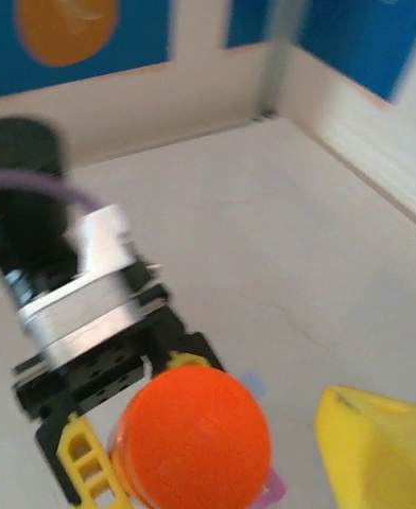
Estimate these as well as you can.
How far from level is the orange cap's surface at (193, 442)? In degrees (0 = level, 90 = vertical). 20°.
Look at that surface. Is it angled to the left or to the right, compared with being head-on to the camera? Right.
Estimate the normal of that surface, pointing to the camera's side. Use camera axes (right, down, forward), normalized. x=0.29, y=-0.39, z=-0.87
